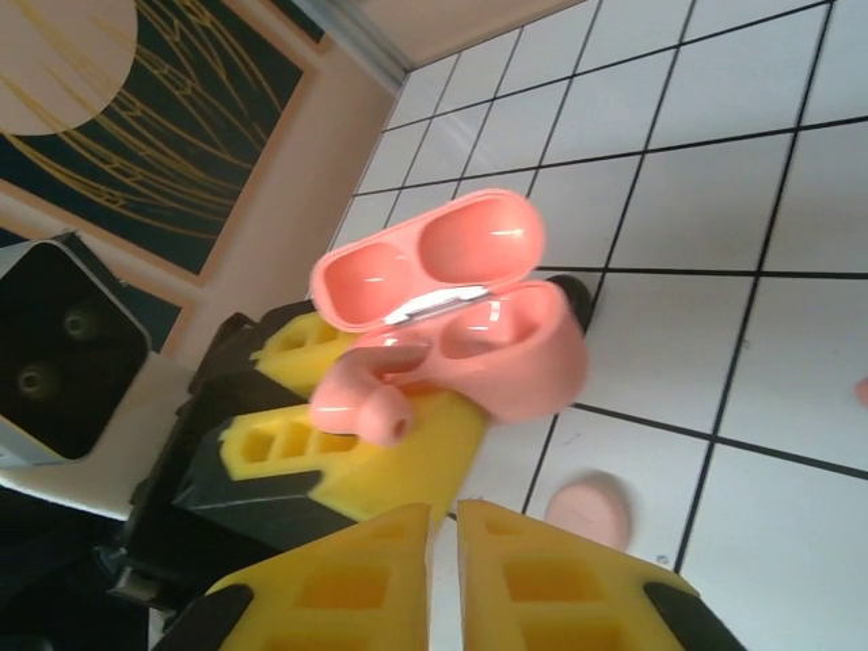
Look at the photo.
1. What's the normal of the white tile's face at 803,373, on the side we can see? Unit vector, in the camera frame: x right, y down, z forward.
x=-0.66, y=-0.40, z=-0.63
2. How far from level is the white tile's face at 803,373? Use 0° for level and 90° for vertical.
0 degrees
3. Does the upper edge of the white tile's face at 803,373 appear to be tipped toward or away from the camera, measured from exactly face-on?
Away
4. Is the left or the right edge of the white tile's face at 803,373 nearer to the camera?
Right
